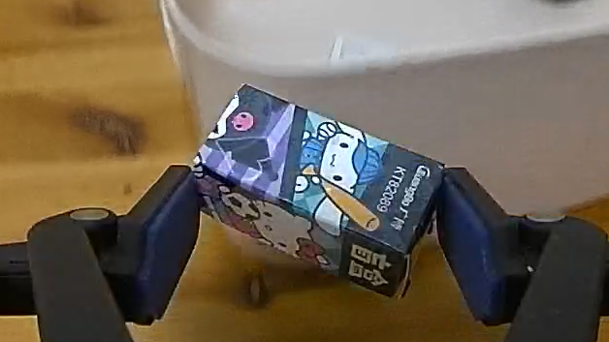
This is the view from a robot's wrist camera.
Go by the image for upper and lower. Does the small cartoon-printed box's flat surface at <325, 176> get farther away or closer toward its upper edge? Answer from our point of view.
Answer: farther away
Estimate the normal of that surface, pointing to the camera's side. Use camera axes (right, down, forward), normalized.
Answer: x=-0.03, y=-0.47, z=-0.88
